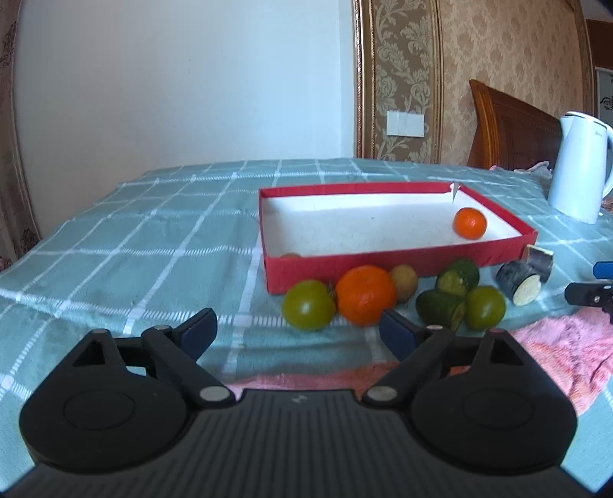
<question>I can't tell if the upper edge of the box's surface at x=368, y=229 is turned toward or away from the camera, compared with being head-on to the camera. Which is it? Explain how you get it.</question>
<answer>Normal (right, down, forward): x=0.00, y=-0.87, z=-0.50
Result: Away from the camera</answer>
